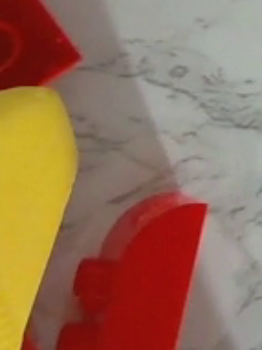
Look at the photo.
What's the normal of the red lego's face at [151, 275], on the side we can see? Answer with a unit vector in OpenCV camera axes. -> x=0.10, y=0.05, z=-0.99
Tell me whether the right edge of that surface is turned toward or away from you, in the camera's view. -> away
